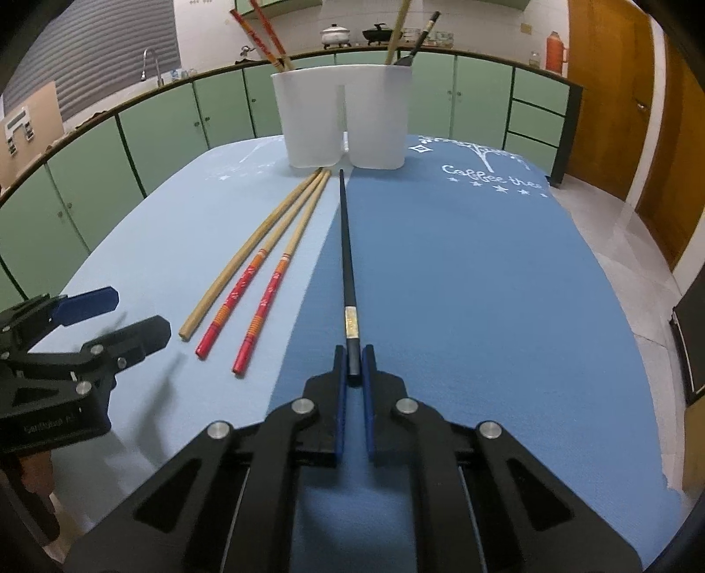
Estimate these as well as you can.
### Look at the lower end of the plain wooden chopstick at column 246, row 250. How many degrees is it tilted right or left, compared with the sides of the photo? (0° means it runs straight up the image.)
left by 39 degrees

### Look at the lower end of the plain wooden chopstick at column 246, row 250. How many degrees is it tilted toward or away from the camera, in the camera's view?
toward the camera by 43 degrees

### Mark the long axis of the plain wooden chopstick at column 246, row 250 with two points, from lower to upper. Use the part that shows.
column 182, row 339 and column 319, row 168

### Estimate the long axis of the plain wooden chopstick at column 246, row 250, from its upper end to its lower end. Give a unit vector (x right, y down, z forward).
(-0.27, 0.71, -0.65)

